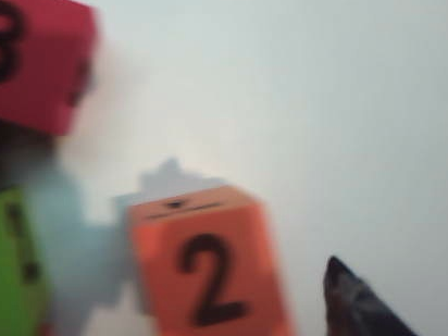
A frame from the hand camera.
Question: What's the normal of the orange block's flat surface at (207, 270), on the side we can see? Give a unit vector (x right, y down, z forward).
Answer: (0.17, 0.05, -0.98)

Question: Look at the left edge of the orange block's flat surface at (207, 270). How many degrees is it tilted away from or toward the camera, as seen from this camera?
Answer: 8 degrees toward

